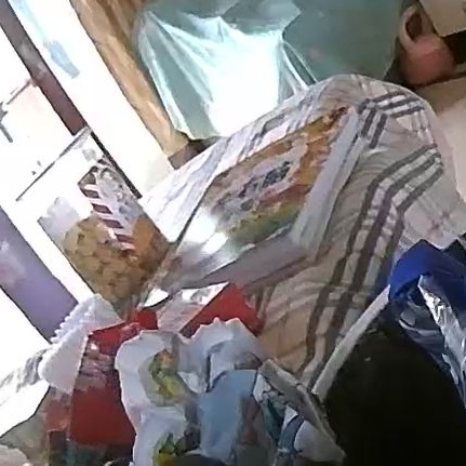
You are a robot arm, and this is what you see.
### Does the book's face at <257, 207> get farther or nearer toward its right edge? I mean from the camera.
Nearer.

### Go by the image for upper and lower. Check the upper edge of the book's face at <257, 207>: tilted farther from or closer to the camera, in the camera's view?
Farther from the camera.

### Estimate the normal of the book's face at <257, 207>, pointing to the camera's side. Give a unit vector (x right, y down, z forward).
(-0.62, -0.72, -0.31)

